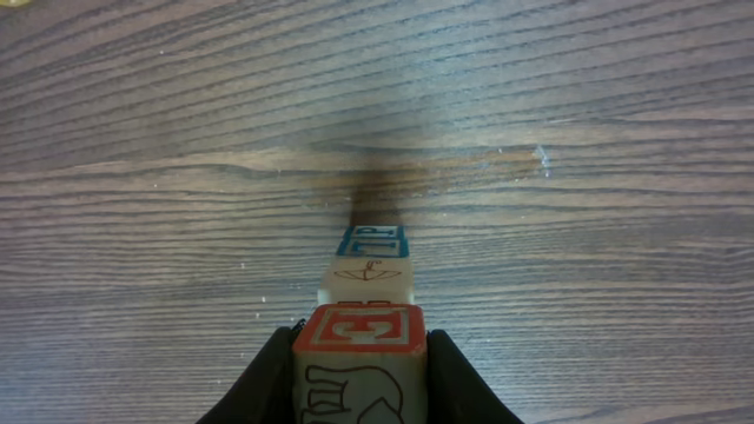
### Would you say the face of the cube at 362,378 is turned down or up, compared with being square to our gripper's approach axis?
up

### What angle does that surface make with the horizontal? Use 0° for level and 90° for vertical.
9 degrees

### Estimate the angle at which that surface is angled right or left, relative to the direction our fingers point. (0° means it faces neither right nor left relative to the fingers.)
2 degrees left

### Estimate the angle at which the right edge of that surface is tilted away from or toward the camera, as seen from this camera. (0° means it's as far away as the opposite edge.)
4 degrees toward

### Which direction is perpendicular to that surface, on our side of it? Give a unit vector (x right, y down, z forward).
(-0.02, 0.02, -1.00)

